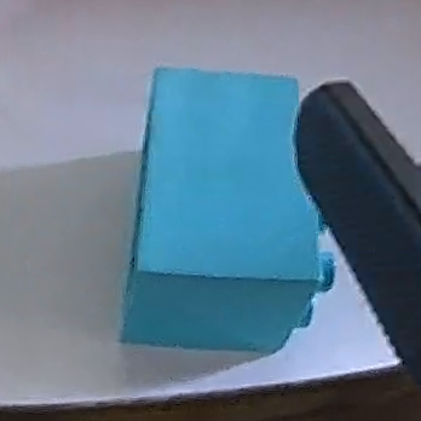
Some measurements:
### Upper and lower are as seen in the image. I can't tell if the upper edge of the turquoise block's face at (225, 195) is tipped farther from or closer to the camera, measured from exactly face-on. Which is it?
Farther.

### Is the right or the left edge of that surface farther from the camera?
Right.

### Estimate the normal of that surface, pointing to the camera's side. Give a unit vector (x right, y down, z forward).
x=0.17, y=-0.59, z=-0.79

